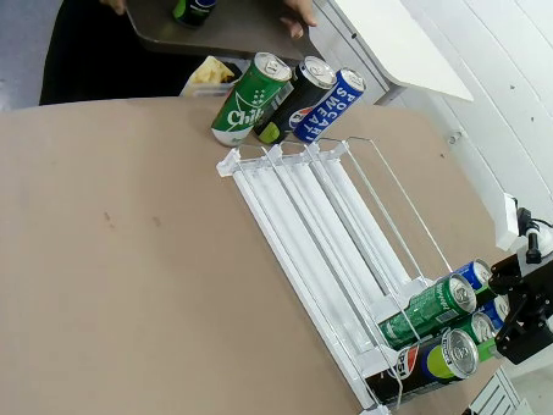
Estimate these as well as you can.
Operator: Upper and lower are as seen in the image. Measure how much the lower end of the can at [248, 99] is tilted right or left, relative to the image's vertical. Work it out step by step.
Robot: Ends: lower [221, 142]; upper [276, 57]
Result: left by 33°
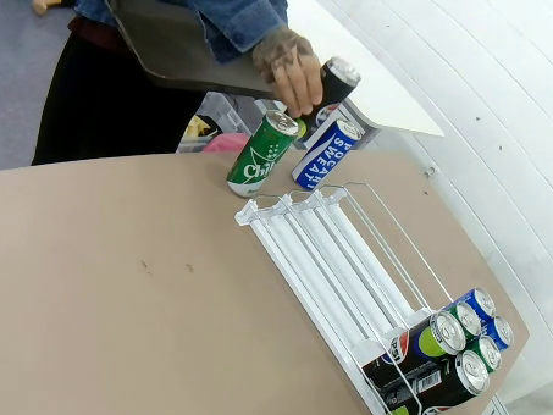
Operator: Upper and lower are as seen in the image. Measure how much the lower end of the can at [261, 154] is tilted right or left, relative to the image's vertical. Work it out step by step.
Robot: Ends: lower [236, 193]; upper [287, 115]
Result: left by 33°
